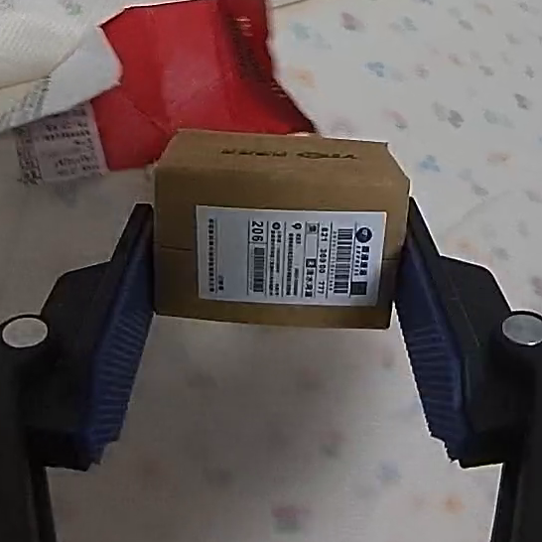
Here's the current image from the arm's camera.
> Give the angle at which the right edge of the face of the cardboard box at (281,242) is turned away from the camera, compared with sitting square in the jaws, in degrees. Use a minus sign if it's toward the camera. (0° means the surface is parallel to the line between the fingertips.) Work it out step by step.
Normal (right, down, forward): (0.00, 0.44, -0.90)
Line between the fingertips: (1.00, 0.00, 0.01)
Result: -1
